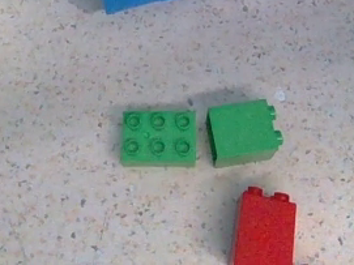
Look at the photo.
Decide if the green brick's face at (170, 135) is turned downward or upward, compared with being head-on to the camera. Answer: Upward.
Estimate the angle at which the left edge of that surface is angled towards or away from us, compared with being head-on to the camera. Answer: 1° away from us.
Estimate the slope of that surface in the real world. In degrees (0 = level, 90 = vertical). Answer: 2°.
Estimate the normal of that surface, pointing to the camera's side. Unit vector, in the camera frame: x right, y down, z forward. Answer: x=0.00, y=-0.20, z=-0.98
